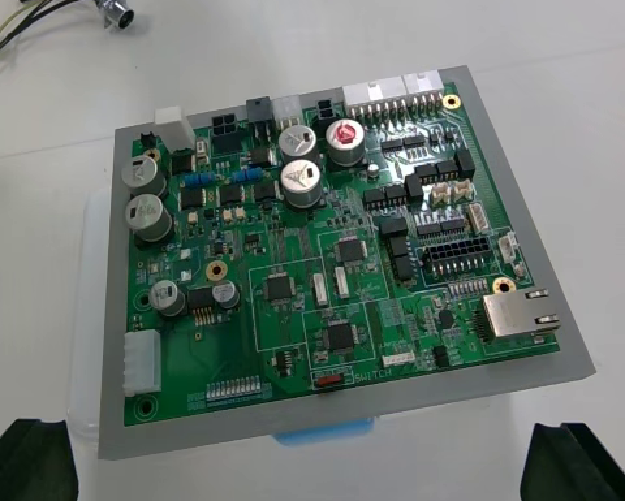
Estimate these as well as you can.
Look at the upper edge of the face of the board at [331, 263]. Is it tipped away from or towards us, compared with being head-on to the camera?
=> Away.
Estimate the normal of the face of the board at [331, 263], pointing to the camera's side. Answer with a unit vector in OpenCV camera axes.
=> (-0.10, -0.38, -0.92)
